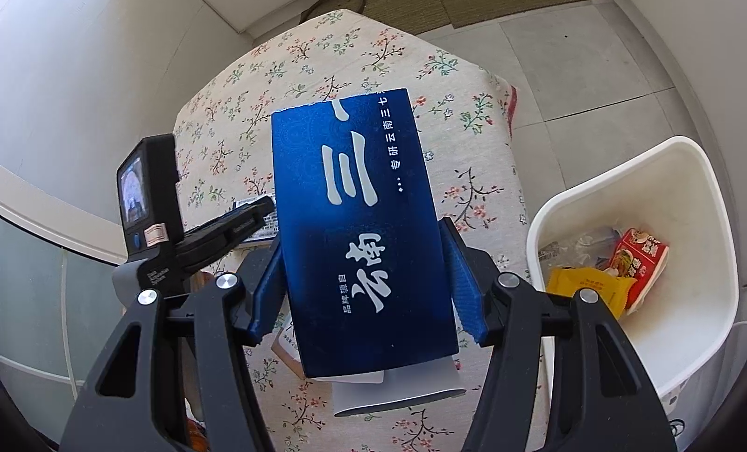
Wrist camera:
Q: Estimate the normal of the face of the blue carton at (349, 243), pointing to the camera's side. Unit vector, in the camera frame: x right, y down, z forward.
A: (0.03, -0.08, -1.00)
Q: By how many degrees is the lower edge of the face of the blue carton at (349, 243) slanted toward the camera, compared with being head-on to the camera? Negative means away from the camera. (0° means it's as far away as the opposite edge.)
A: 1
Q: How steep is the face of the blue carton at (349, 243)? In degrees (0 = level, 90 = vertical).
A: 27°
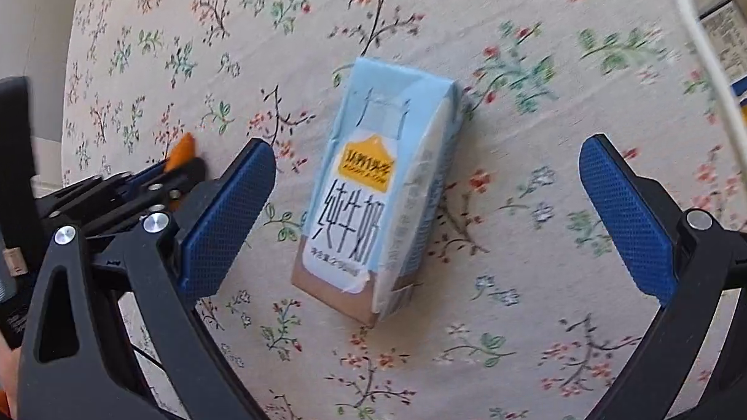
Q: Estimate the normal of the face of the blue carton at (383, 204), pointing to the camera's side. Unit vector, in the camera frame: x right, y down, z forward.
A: (-0.45, 0.07, -0.89)
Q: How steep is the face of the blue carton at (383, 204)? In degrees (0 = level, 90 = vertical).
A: 5°
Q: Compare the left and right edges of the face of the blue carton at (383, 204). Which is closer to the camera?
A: right
